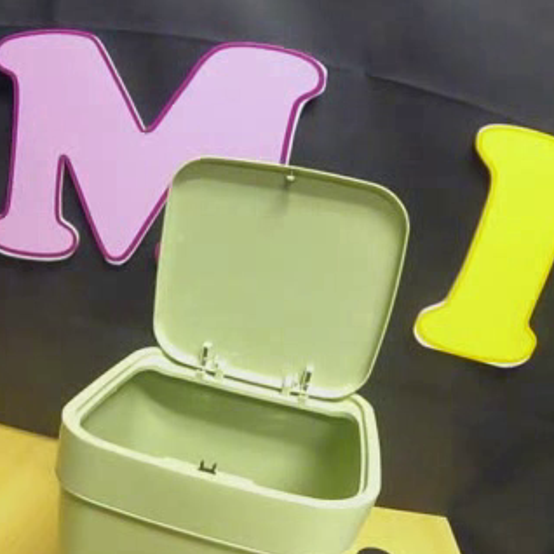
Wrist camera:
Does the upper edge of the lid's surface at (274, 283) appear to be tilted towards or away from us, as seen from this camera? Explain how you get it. Normal (right, down, forward): [-0.11, 0.17, -0.98]
Result: towards
